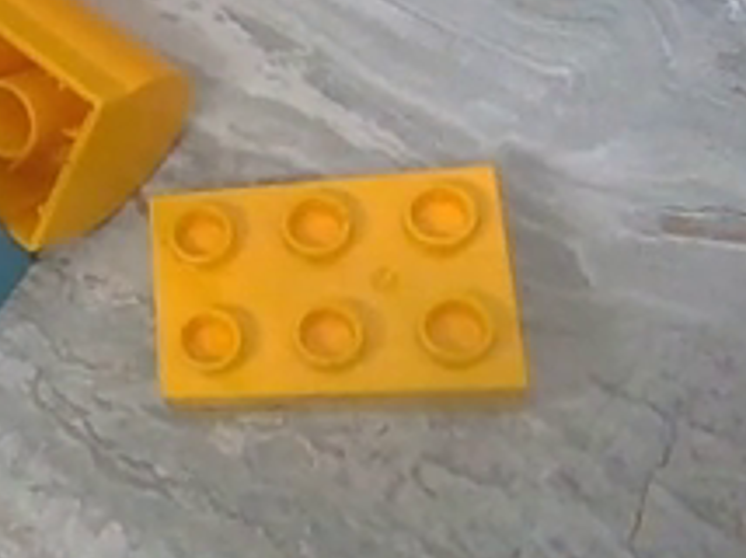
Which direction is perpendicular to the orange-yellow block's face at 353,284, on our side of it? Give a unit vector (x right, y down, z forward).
x=-0.05, y=-0.26, z=-0.97
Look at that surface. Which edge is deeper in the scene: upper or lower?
upper
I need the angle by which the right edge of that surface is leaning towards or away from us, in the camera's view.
3 degrees towards
